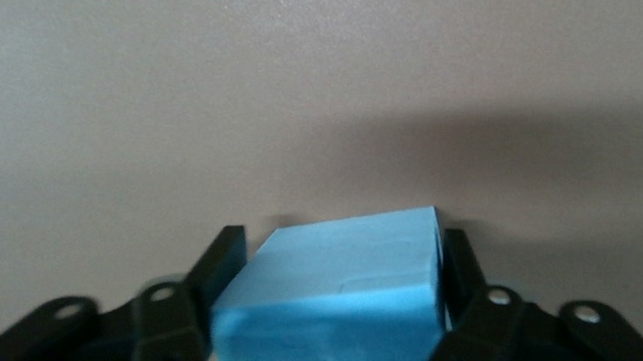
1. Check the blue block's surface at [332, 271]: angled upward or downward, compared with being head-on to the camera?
upward
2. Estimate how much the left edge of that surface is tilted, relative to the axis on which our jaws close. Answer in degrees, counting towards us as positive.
-9
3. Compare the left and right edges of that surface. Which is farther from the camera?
the left edge
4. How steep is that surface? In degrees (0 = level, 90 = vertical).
87°
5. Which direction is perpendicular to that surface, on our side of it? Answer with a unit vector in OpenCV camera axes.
[-0.18, -0.95, -0.26]
